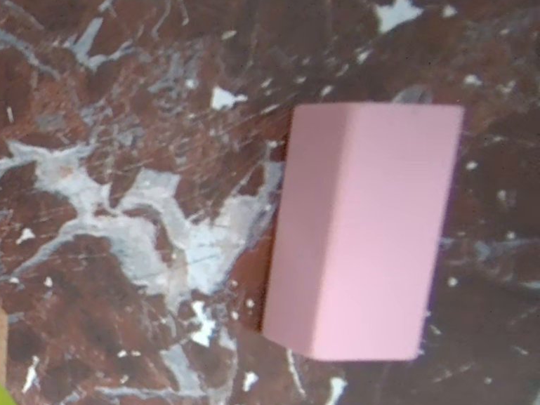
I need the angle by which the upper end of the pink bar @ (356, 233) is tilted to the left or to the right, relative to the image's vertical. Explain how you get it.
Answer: Ends: upper (360, 102); lower (353, 366)
Result: Right by 2 degrees
